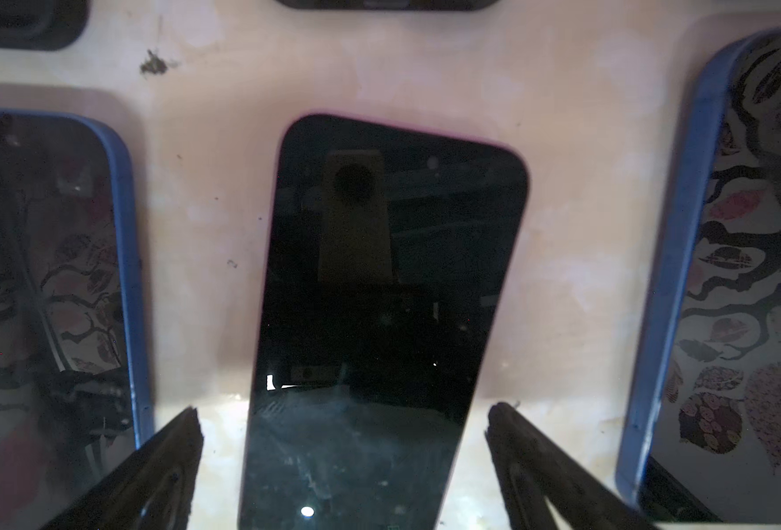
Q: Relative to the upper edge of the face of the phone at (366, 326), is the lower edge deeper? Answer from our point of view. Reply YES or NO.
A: YES
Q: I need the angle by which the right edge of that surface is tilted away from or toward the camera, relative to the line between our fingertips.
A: 2° toward
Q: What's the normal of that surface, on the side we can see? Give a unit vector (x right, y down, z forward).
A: x=0.12, y=0.25, z=-0.96
